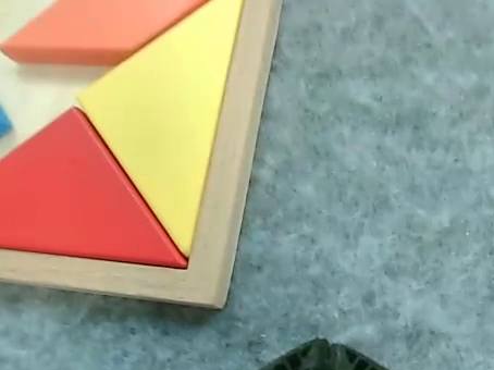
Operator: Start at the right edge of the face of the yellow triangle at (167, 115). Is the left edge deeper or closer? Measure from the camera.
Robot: Deeper
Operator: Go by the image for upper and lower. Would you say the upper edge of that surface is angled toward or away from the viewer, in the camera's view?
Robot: Away from the viewer
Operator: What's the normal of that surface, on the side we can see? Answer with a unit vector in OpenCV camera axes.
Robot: x=-0.29, y=-0.36, z=-0.89
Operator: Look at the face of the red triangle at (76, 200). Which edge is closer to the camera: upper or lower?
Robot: The lower edge
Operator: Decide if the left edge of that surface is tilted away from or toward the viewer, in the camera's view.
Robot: Away from the viewer
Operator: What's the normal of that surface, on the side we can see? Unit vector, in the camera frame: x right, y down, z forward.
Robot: x=-0.31, y=-0.34, z=-0.89
